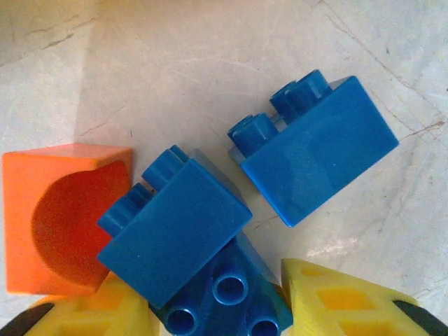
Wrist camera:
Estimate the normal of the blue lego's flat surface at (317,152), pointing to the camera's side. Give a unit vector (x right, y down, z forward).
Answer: x=0.06, y=0.13, z=-0.99
